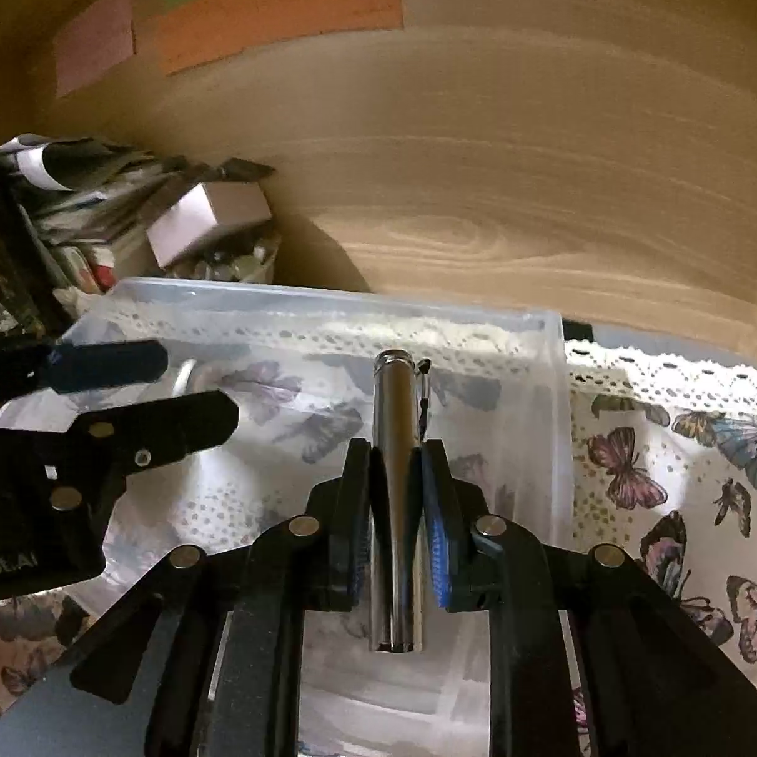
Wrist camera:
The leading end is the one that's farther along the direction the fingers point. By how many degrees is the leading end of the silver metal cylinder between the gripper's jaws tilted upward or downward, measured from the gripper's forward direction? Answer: upward by 33°
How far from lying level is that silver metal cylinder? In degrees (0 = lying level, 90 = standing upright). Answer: 3°
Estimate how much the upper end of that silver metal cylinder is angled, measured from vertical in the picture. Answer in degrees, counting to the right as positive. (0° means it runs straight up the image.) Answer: 1
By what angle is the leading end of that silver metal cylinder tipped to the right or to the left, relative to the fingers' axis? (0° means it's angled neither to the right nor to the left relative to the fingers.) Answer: to the right by 1°
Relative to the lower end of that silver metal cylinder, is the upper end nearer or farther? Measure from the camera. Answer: farther
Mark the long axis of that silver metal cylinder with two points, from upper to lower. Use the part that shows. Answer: column 397, row 350 and column 393, row 652
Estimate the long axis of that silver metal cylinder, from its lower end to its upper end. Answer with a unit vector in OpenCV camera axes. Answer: x=0.04, y=-0.77, z=0.63
